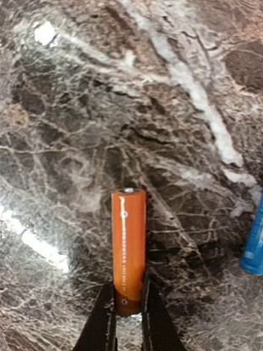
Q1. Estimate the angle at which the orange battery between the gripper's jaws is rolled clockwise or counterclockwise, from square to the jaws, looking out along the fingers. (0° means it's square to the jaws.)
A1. Clockwise by 2°.

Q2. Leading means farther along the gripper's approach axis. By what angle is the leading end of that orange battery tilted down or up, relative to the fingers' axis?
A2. Up by 65°.

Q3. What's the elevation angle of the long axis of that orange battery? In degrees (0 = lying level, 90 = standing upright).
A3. 5°.

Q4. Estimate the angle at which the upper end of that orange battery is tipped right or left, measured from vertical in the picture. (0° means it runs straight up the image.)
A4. Right by 1°.

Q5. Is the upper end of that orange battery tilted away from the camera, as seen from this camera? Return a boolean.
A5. False

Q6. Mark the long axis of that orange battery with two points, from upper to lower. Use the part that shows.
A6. (130, 188) and (127, 315)

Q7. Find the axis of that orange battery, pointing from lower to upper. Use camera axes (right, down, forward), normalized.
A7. x=0.02, y=-0.99, z=-0.10

